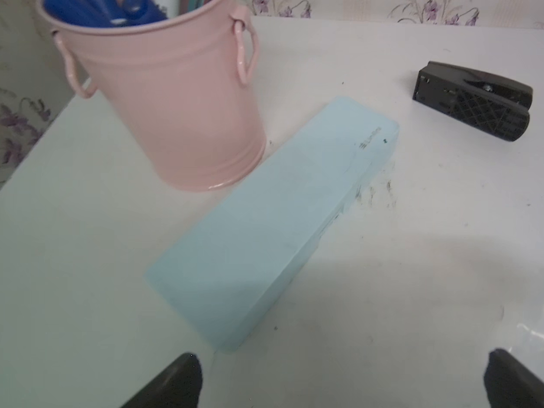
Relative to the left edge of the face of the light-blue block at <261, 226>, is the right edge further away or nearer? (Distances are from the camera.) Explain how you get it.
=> Normal (right, down, forward): x=-0.19, y=-0.55, z=-0.82
Result: Nearer
